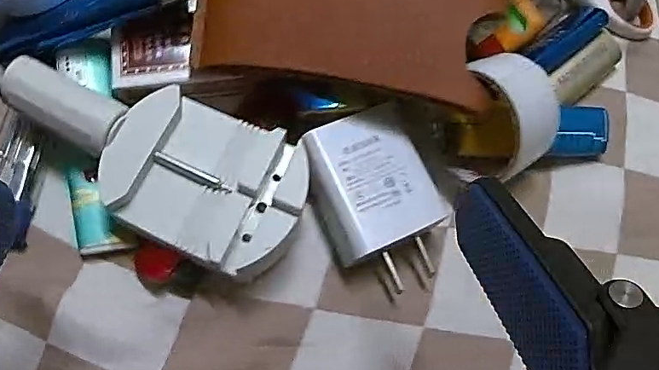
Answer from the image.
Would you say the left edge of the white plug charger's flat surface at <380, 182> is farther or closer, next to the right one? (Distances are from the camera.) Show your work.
Normal (right, down, forward): (0.14, -0.32, -0.94)
Result: closer
